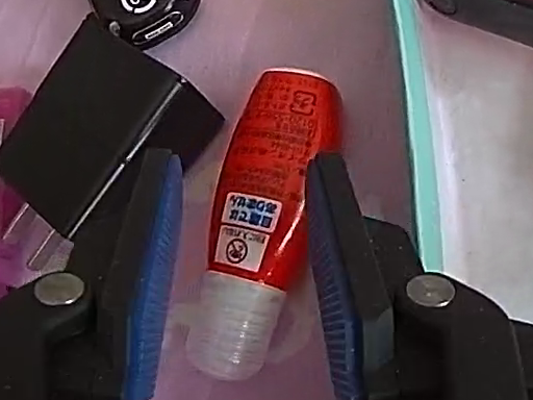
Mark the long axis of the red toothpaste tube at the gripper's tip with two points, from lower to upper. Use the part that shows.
220,378 and 295,69
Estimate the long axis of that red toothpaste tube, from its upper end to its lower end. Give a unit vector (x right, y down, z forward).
[-0.22, 0.96, -0.18]
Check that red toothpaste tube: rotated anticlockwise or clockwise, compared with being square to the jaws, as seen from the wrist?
clockwise
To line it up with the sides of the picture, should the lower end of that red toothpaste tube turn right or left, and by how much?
turn it right by 14 degrees
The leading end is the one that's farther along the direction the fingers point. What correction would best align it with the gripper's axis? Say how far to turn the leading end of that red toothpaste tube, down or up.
turn it down by 48 degrees
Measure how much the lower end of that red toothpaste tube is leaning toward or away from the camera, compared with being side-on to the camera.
toward by 8 degrees
